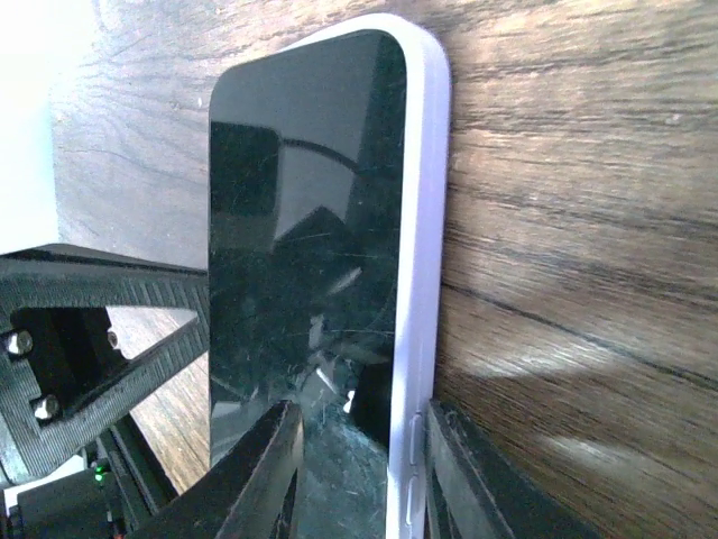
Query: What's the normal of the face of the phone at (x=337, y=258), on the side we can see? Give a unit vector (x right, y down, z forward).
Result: (-0.67, 0.08, -0.74)
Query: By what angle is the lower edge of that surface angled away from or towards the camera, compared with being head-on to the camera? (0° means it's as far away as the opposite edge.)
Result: away from the camera by 5°
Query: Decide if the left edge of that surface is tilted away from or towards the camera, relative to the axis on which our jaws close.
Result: away from the camera
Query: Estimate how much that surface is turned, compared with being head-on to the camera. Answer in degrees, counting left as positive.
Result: 45
